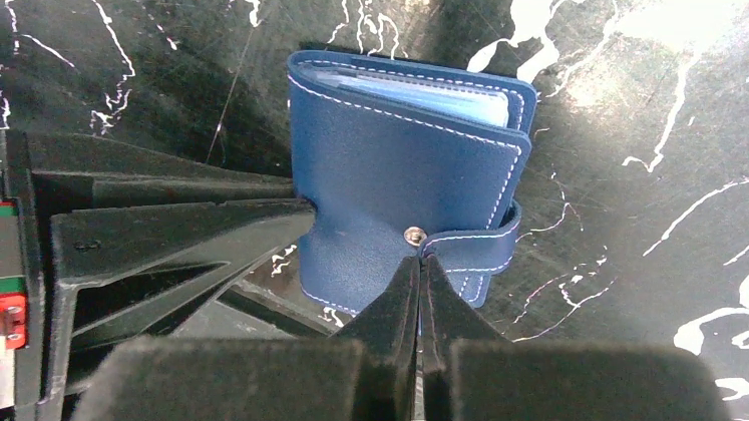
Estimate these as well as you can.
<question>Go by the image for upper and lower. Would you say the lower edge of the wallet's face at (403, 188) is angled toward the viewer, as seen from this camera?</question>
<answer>No.</answer>
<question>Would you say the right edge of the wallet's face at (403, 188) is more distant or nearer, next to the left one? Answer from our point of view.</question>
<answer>Nearer.</answer>
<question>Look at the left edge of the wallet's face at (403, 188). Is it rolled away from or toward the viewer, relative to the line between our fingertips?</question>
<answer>Away.</answer>
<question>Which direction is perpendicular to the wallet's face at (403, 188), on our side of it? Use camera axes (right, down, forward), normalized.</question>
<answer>(-0.32, 0.62, -0.72)</answer>
